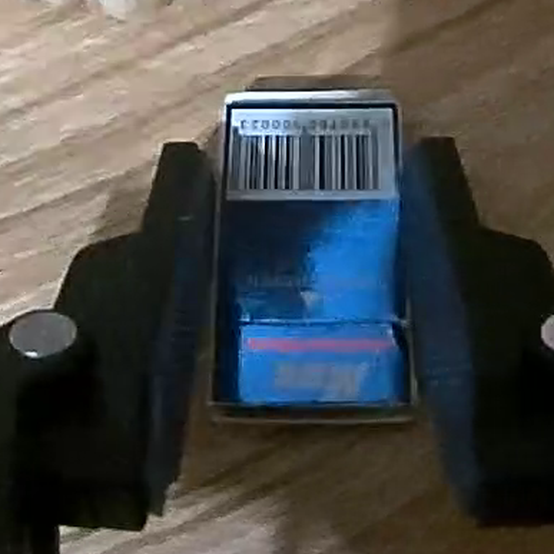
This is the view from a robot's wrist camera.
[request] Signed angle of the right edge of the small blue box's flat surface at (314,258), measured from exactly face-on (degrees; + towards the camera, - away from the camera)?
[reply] -3
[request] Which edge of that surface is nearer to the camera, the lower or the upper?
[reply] The lower edge.
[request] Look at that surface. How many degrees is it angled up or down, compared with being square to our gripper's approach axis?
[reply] Up by 46°.
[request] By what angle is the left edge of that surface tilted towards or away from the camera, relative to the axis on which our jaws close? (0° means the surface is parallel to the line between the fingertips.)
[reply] Towards the camera by 2°.
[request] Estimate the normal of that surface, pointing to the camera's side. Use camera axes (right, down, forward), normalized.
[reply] [0.01, -0.15, -0.99]
